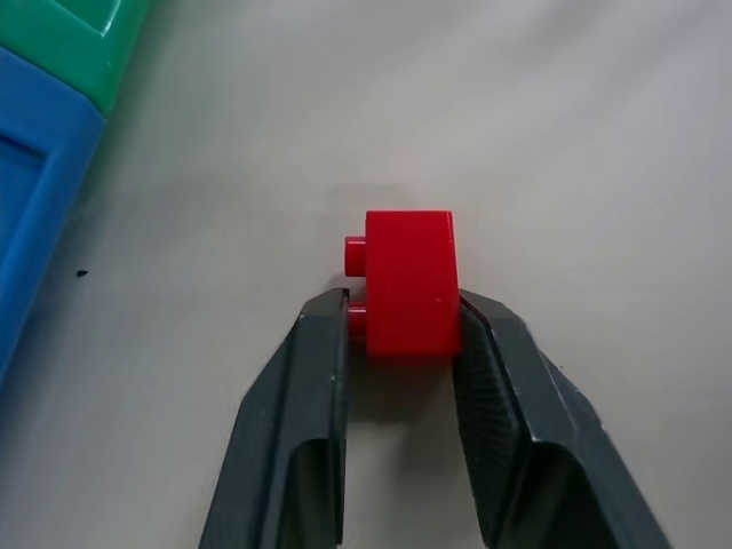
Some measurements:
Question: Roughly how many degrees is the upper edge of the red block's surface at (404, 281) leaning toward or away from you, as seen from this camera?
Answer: 16° away

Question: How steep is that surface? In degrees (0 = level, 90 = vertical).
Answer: 5°

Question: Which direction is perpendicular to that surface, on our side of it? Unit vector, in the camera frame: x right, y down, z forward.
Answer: x=-0.06, y=-0.30, z=-0.95

